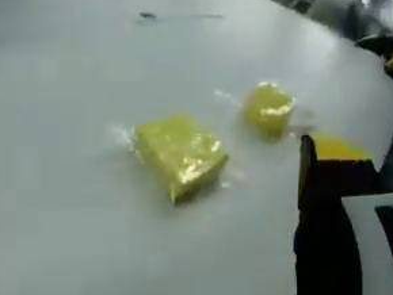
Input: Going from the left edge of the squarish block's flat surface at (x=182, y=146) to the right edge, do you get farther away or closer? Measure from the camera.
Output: Farther away
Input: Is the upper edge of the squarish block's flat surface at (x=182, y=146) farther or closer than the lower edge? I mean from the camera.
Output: Farther
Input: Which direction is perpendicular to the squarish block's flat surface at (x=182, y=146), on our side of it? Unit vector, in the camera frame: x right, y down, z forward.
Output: x=0.32, y=-0.62, z=-0.71
